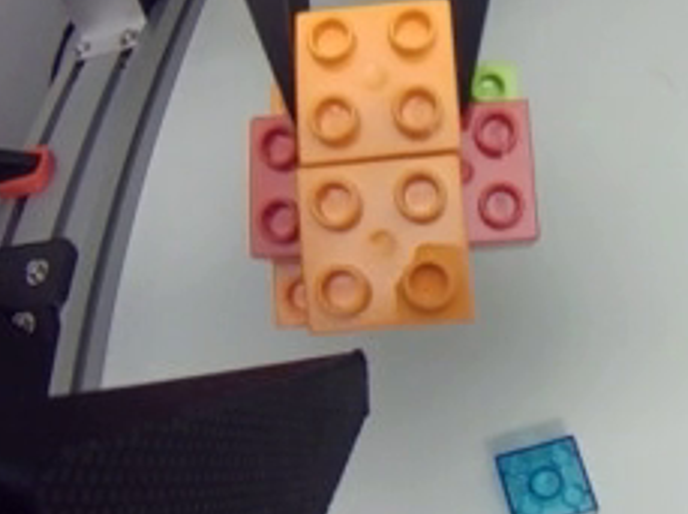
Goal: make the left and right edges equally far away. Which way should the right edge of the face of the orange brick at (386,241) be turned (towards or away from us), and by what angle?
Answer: Turn it 7° away from us
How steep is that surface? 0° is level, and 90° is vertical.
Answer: 32°
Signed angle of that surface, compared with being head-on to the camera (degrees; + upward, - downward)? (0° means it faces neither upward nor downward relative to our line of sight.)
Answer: 3
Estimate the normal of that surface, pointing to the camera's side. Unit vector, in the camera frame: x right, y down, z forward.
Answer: (-0.18, -0.03, -0.98)
